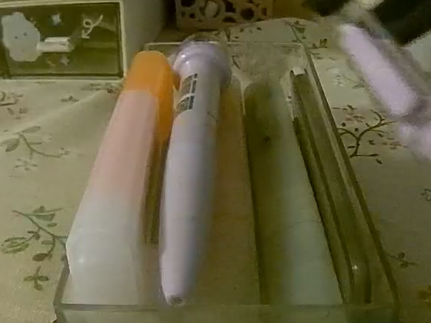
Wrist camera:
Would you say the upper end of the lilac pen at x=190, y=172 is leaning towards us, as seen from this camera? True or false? False.
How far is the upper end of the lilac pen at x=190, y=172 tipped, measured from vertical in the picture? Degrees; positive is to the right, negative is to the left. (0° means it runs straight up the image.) 7
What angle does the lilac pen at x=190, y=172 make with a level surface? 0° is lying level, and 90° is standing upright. 1 degree.
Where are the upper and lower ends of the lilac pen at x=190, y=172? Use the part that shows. x=207, y=42 and x=175, y=303
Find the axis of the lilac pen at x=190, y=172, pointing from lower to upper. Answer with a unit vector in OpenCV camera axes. x=0.03, y=-0.54, z=0.84
